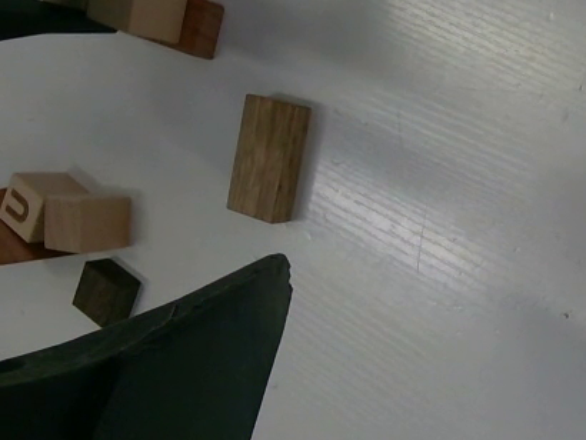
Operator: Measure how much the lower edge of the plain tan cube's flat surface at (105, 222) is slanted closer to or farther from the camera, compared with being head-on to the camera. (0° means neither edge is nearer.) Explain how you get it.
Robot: Normal (right, down, forward): x=0.78, y=0.11, z=-0.62
Result: farther from the camera by 8°
